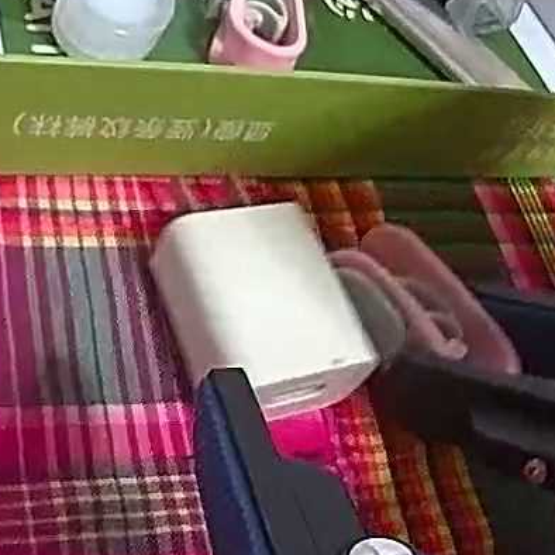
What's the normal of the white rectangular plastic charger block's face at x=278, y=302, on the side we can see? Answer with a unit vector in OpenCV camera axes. x=0.33, y=-0.52, z=-0.79
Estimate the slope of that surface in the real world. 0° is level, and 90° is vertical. 5 deg.
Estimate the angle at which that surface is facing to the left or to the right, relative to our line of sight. To the right by 22 deg.
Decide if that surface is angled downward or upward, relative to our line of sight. Upward.
